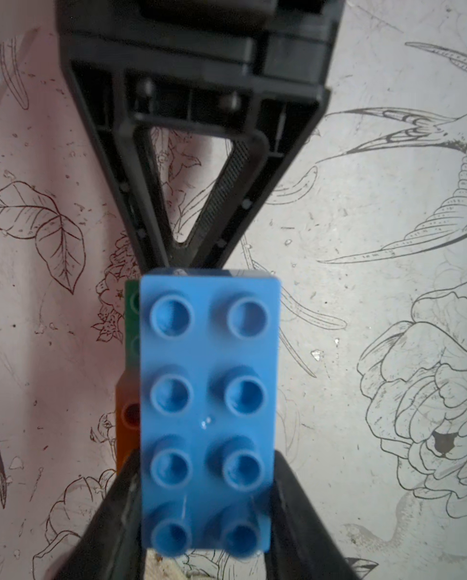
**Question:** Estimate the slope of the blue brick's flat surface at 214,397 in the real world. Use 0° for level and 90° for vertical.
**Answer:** 5°

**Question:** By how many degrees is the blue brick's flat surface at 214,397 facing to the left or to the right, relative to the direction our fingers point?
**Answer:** 0°

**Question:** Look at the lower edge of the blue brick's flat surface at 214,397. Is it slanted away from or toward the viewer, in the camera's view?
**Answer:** Away

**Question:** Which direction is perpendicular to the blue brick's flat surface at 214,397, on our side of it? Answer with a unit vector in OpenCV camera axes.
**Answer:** x=0.07, y=0.10, z=-0.99

